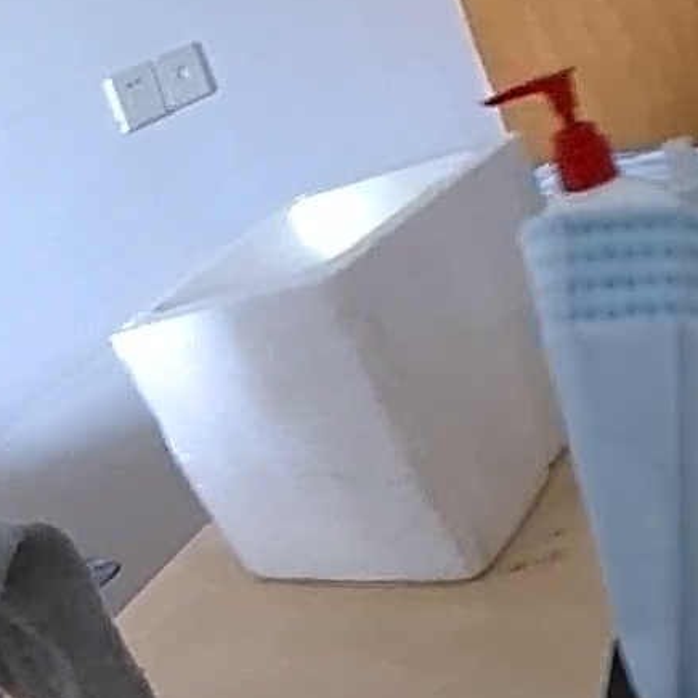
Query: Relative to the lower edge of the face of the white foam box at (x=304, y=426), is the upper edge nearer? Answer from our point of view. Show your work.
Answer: Normal (right, down, forward): [-0.54, 0.50, -0.68]
Result: yes
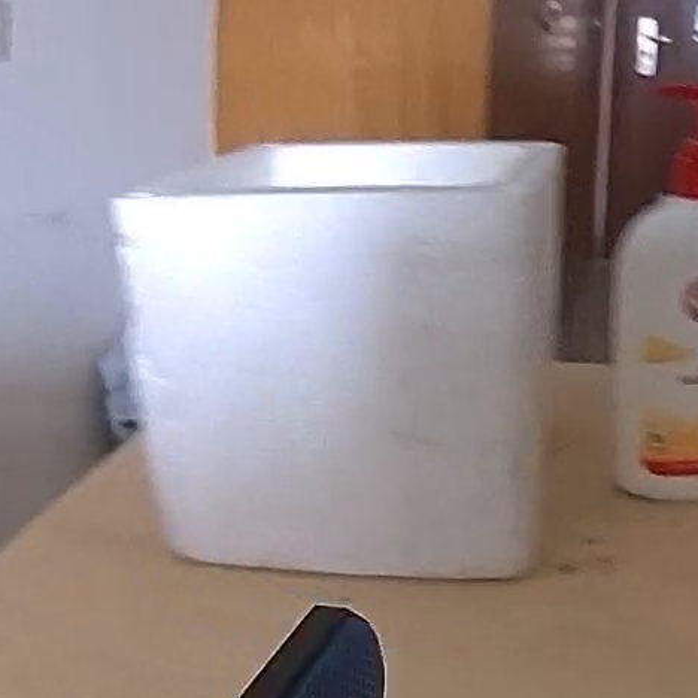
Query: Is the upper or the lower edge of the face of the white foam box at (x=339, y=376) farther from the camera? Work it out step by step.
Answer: Normal (right, down, forward): [-0.27, 0.32, -0.91]
Result: lower
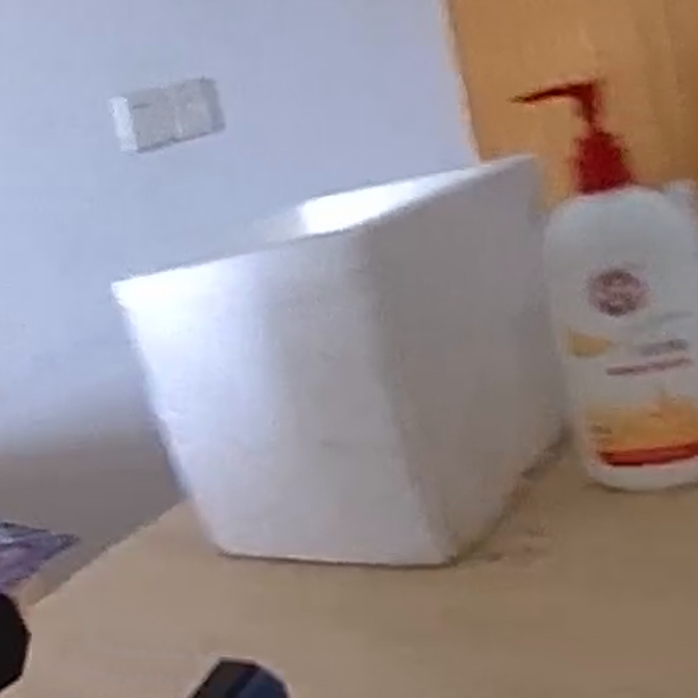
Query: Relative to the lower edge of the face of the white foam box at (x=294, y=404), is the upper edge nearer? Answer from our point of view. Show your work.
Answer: Normal (right, down, forward): [-0.57, 0.36, -0.74]
Result: yes
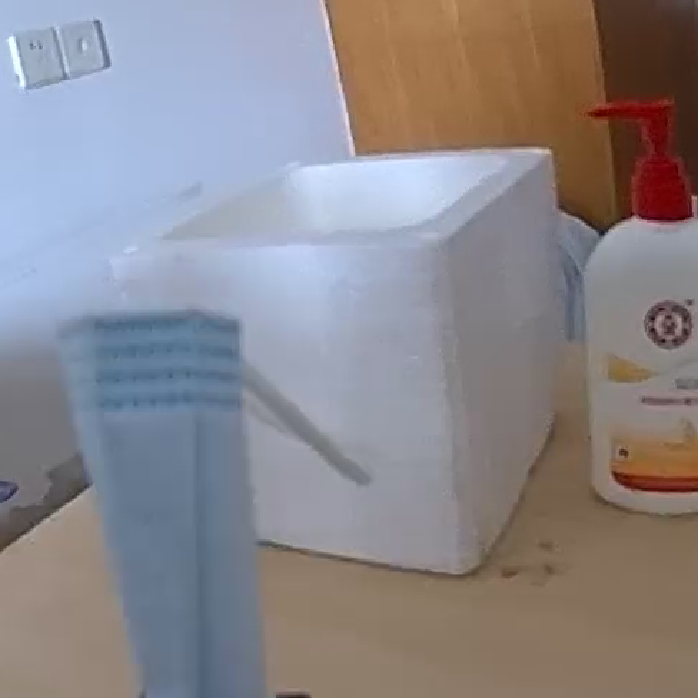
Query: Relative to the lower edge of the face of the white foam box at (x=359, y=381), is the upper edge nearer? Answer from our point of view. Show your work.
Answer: Normal (right, down, forward): [-0.44, 0.41, -0.80]
Result: yes
